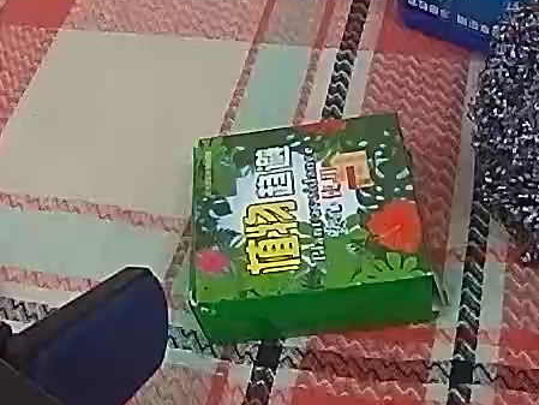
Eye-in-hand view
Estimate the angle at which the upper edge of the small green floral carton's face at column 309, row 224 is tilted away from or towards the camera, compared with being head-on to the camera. 39° away
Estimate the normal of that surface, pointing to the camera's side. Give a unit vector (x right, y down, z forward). [-0.14, -0.64, -0.75]
